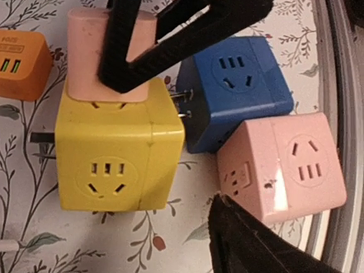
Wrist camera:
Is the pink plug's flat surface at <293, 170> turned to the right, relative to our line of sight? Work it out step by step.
Normal (right, down, forward): x=0.17, y=-0.37, z=-0.91
Result: Yes
